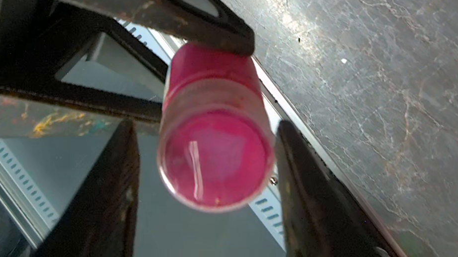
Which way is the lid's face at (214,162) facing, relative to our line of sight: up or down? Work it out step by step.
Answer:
Normal (right, down, forward): [0.01, 0.63, -0.78]
Result: Down.
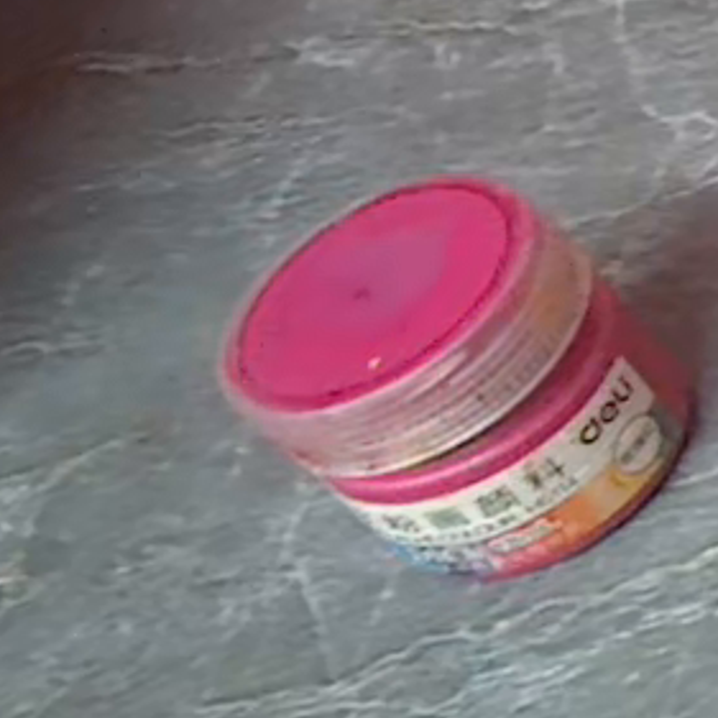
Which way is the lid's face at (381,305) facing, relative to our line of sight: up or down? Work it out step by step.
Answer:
Normal (right, down, forward): [-0.55, -0.57, -0.62]
Result: Up.
